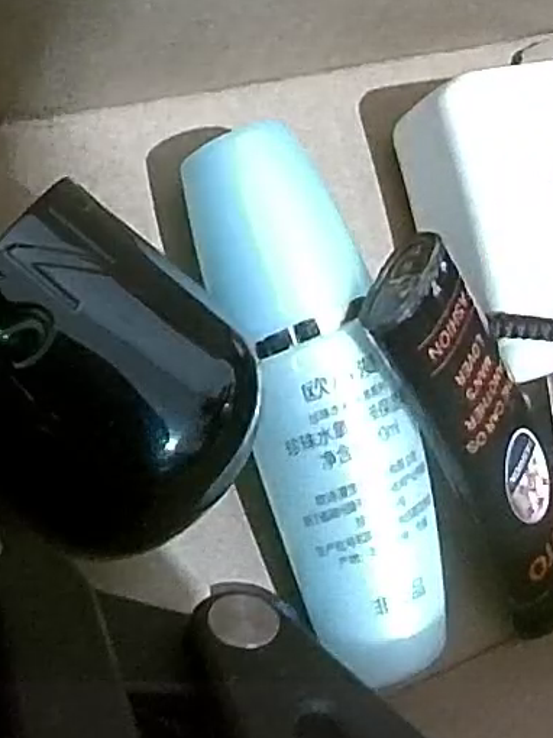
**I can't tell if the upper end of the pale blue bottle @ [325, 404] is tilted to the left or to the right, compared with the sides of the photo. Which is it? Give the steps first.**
Ends: upper [233, 126]; lower [386, 687]
Result: left

